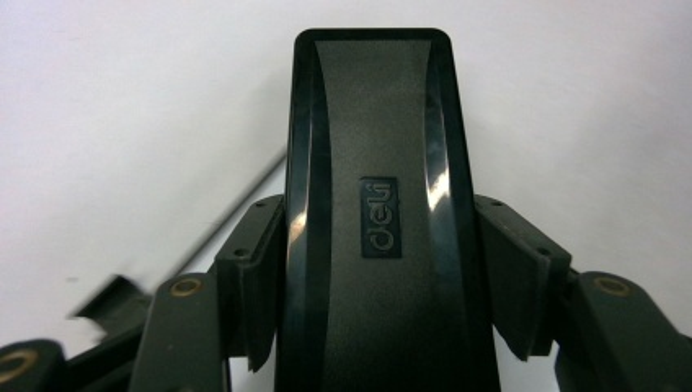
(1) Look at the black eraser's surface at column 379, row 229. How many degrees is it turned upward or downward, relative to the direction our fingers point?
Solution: Upward by 38 deg.
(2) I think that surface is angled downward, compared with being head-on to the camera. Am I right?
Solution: No.
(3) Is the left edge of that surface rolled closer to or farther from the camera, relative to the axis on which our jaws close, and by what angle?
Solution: 0 deg.
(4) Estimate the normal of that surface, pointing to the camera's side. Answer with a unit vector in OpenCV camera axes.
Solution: [0.00, -0.34, -0.94]
